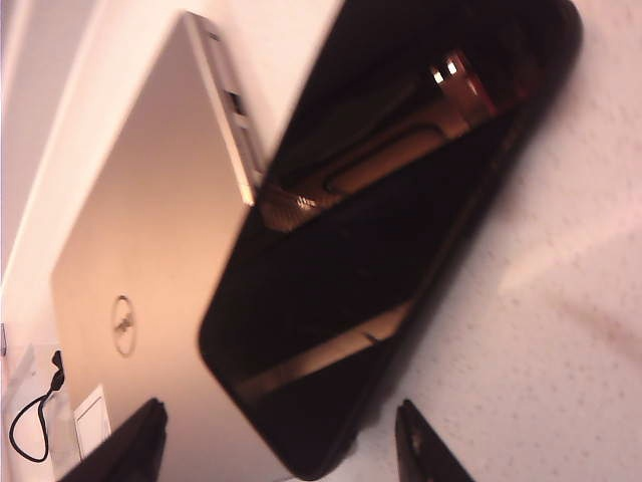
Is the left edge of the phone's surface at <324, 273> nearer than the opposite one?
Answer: No
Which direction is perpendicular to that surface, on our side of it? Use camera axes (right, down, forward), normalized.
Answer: (-0.57, -0.07, -0.82)
